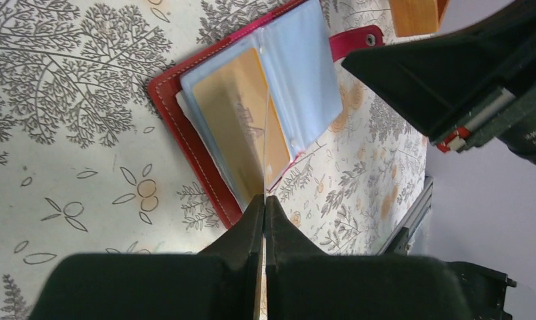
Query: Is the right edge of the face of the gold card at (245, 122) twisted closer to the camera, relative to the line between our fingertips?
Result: no
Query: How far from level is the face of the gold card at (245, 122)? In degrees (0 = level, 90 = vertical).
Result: 1°
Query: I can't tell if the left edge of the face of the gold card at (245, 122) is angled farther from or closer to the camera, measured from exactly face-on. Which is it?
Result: closer
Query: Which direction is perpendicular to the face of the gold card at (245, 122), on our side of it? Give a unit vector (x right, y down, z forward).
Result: x=0.76, y=0.12, z=-0.64
